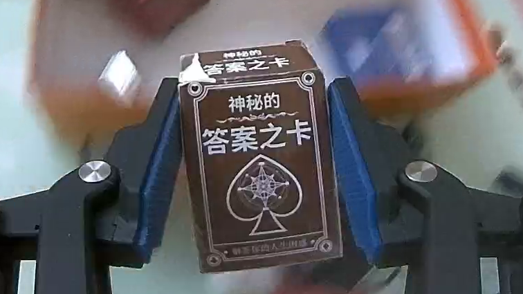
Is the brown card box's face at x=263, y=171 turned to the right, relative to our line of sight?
Yes
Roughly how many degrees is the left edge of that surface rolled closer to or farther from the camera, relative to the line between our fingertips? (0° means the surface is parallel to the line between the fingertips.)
7 deg closer
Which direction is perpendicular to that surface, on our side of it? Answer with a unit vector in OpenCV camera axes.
x=0.14, y=-0.02, z=-0.99
